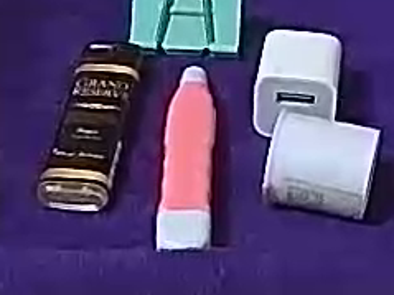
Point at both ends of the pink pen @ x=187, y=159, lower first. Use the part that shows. x=181, y=250 and x=194, y=67
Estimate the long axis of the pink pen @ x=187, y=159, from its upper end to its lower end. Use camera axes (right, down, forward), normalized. (-0.04, 0.66, -0.75)
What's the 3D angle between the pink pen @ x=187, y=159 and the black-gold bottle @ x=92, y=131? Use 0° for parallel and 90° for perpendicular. 4 degrees.
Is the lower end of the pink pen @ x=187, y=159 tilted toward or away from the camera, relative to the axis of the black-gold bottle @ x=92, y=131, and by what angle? 2 degrees toward the camera.
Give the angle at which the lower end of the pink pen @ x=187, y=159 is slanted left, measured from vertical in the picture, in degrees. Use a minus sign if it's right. 4
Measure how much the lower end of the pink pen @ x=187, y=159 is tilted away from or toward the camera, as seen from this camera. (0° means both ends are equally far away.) 49 degrees toward the camera.
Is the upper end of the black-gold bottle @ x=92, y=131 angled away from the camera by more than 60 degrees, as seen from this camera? No.
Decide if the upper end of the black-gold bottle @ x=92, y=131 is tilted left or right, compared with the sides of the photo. Right.
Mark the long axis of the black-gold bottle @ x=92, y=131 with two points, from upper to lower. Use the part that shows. x=116, y=48 and x=70, y=214
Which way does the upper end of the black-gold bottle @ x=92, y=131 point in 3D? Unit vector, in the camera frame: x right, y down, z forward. (0.11, -0.67, 0.73)
